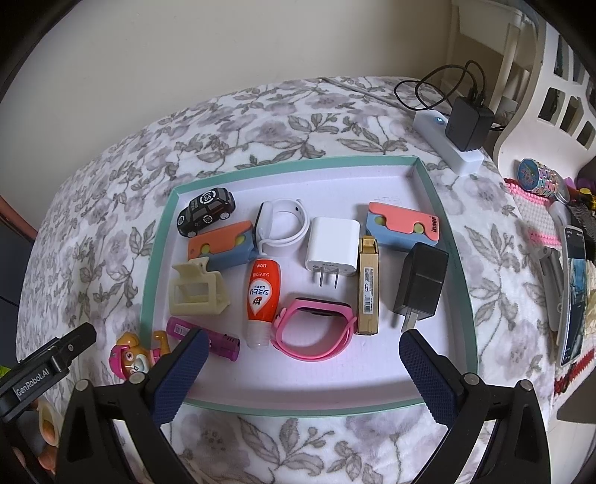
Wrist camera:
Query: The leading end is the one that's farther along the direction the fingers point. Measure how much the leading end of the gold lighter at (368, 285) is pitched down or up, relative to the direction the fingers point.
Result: Up by 54°
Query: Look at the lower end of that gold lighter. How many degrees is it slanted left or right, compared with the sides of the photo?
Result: Left by 1°
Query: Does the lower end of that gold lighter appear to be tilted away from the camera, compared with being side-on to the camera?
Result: No
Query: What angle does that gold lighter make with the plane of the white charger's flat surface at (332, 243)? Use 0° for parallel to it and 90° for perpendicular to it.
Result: 1°
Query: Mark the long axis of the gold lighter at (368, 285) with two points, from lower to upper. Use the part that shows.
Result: (366, 335) and (368, 235)
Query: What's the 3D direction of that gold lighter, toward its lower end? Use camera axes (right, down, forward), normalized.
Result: x=-0.12, y=0.89, z=-0.44
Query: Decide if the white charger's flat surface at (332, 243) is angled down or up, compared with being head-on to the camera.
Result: Up
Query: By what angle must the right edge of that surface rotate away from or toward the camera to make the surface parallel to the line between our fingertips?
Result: Turn it away from the camera by 6°
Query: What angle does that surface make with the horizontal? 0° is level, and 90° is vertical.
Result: 2°
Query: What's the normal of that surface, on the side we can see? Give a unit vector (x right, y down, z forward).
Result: x=-0.12, y=-0.44, z=-0.89
